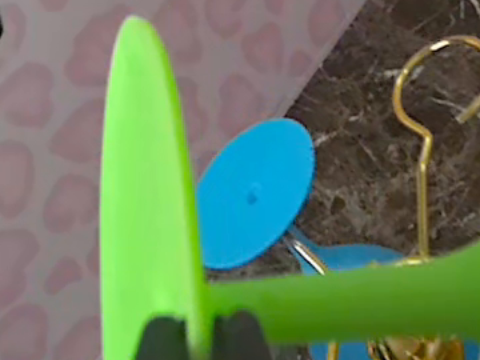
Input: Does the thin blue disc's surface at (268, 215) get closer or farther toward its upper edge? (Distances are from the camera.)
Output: farther
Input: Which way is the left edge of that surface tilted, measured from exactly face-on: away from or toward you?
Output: away
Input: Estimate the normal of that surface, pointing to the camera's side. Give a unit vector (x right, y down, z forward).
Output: [-0.61, -0.57, -0.55]
